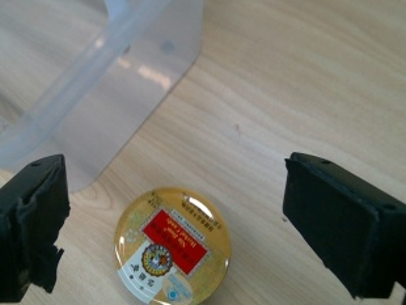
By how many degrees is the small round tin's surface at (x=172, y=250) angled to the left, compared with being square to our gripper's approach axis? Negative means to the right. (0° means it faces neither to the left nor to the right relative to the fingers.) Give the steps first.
Normal (right, down, forward): (0.02, -0.31, -0.95)
Fingers: (-0.17, -0.32, 0.93)
Result: 11

